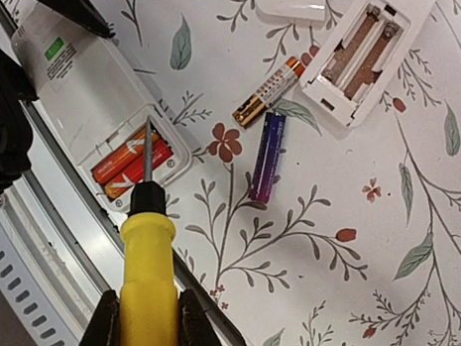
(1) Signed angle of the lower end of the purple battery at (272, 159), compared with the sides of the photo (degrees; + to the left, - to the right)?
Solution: 12
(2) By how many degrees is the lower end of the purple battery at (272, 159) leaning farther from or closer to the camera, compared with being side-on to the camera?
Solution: farther by 2°
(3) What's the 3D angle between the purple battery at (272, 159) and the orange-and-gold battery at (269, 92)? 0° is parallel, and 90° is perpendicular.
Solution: 37°
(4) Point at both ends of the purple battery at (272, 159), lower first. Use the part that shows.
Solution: (262, 202) and (280, 115)
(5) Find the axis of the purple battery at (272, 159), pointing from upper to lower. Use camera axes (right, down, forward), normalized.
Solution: [-0.21, 0.97, 0.09]
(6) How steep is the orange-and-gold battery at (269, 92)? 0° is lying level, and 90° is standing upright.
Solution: 2°
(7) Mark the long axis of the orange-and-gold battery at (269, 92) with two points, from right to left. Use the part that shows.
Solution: (301, 62) and (238, 123)
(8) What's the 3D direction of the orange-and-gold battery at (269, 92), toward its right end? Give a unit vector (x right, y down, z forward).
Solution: [0.74, -0.65, -0.18]
